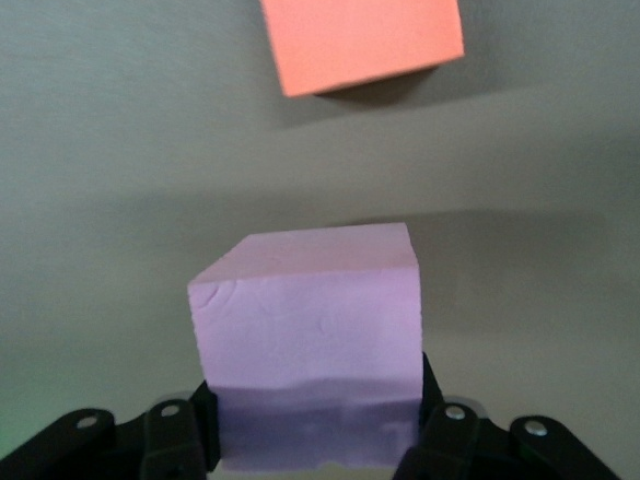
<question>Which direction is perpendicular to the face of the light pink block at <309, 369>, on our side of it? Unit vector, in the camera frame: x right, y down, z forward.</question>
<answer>(-0.10, 0.26, -0.96)</answer>
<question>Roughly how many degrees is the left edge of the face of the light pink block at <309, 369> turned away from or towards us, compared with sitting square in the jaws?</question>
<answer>away from us by 2 degrees</answer>
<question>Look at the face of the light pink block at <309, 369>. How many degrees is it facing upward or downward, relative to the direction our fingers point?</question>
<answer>downward by 7 degrees</answer>
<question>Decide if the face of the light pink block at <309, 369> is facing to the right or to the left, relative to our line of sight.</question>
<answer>to the left</answer>
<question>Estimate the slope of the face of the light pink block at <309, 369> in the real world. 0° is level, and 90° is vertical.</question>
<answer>5 degrees</answer>
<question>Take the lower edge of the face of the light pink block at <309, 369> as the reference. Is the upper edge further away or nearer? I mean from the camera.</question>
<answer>nearer</answer>
